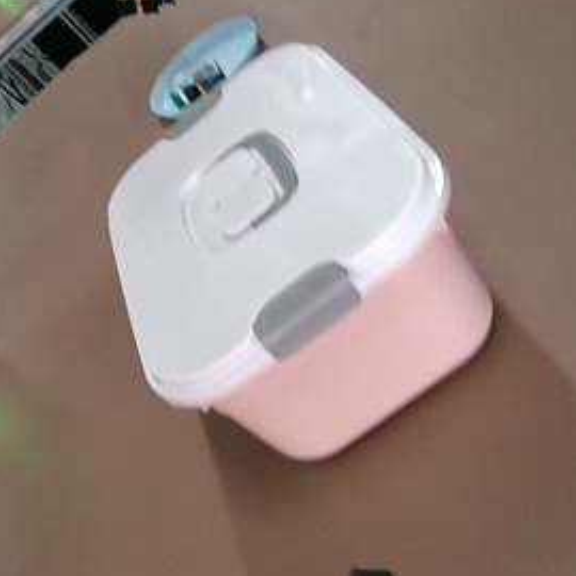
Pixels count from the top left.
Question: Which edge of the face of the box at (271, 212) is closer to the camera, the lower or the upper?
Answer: Lower.

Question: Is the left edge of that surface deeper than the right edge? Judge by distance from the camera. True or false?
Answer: True.

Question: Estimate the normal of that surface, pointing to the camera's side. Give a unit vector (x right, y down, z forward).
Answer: x=-0.54, y=-0.58, z=-0.61

